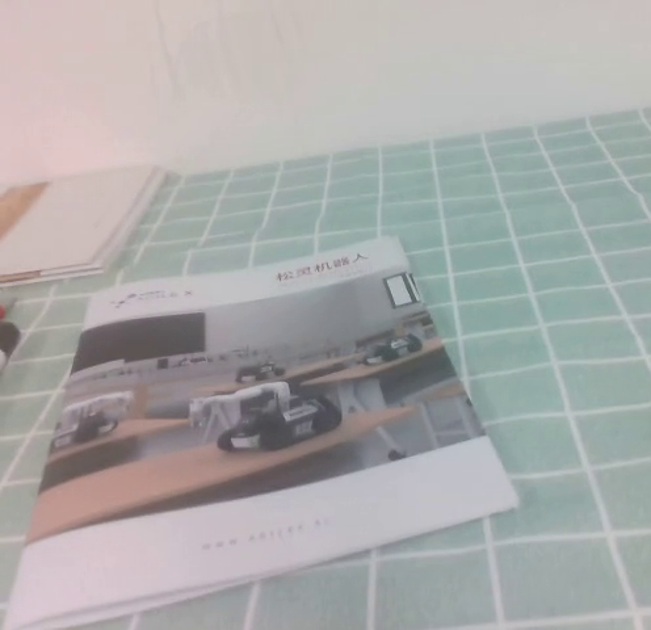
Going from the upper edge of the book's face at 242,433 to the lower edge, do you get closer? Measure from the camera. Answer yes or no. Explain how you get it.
Normal (right, down, forward): x=-0.17, y=-0.85, z=-0.50
Result: yes
